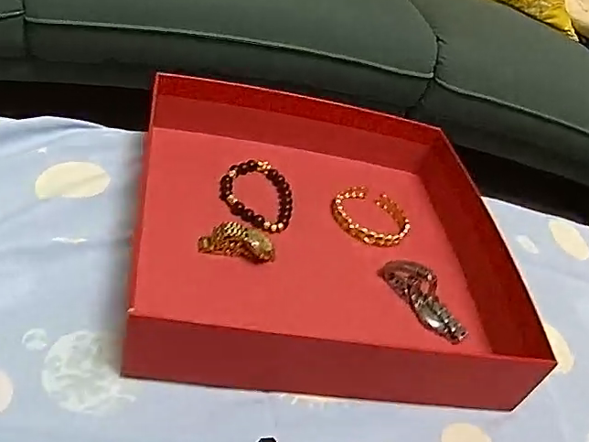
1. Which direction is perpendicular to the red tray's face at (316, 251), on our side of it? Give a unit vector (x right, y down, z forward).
[0.28, -0.75, -0.60]
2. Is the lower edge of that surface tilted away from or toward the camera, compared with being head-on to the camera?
Toward.
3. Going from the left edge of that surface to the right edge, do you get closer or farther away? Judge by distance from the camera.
Farther away.
